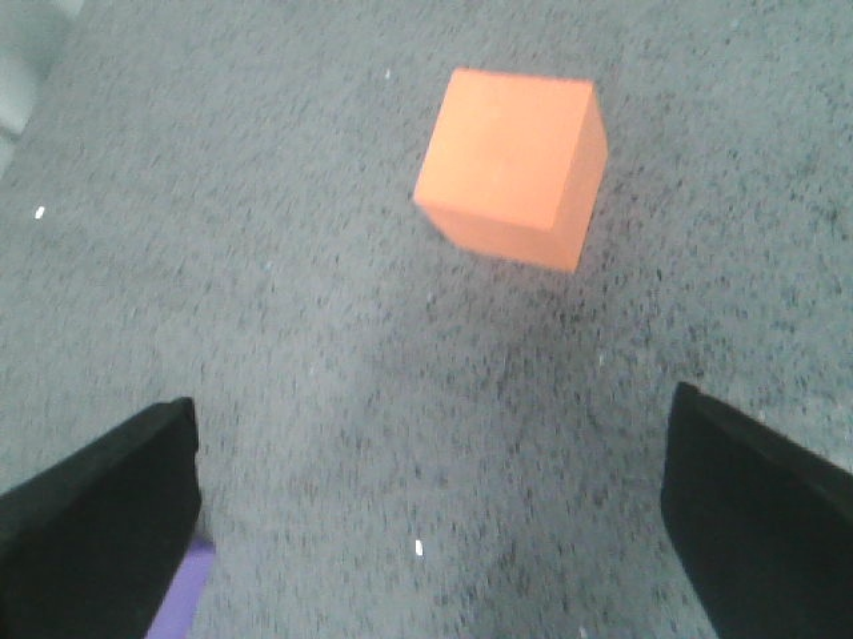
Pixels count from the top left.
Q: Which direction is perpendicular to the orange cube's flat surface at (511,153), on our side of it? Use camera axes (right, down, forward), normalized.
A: [-0.33, -0.20, -0.92]
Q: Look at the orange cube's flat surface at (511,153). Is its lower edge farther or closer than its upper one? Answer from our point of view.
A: closer
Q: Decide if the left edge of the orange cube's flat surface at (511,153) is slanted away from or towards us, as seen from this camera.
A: away from us
